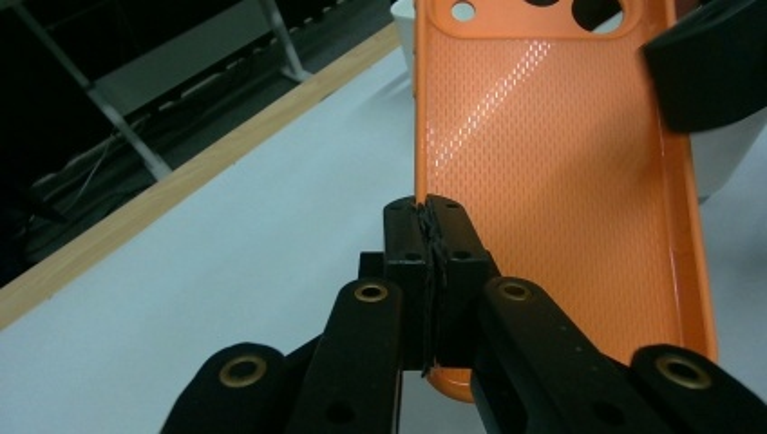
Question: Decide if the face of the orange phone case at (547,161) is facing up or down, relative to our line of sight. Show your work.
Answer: Normal (right, down, forward): [0.02, -0.18, -0.98]
Result: up

